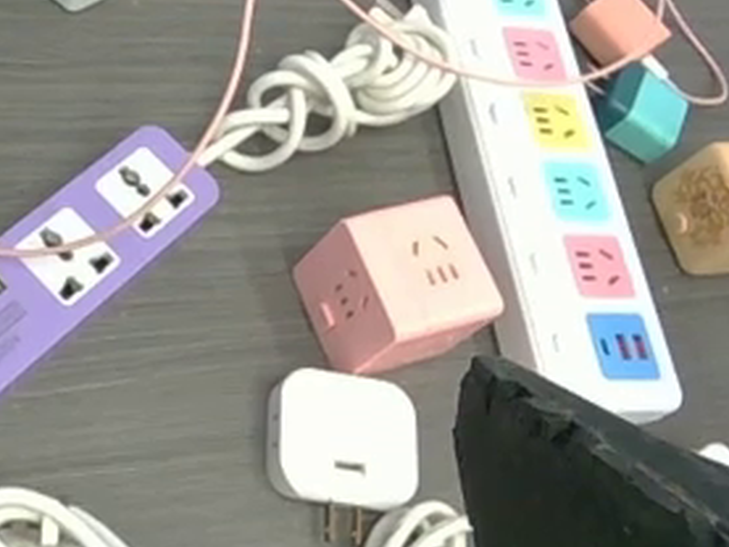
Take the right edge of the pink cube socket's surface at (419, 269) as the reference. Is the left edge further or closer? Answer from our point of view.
closer
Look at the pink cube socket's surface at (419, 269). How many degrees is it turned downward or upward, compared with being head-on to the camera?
28 degrees up
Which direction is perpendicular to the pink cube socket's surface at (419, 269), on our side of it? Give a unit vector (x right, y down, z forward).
[0.44, -0.40, -0.80]
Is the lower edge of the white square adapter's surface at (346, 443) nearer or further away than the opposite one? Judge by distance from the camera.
nearer
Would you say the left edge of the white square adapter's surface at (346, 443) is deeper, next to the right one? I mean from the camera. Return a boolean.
false
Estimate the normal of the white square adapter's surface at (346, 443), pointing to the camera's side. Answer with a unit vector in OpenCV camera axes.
[0.44, -0.39, -0.81]
